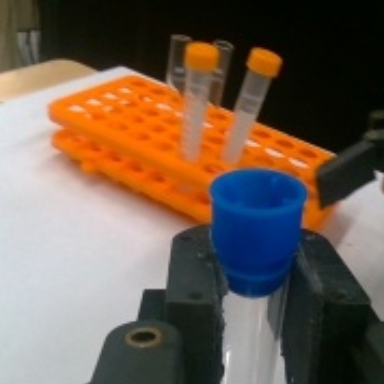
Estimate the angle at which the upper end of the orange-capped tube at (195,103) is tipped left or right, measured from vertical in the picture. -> right by 7°
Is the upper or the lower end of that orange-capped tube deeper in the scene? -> the lower end
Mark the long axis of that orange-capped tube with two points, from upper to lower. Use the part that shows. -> (202,42) and (188,160)
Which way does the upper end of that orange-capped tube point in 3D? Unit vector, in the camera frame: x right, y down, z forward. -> (0.10, -0.79, -0.61)
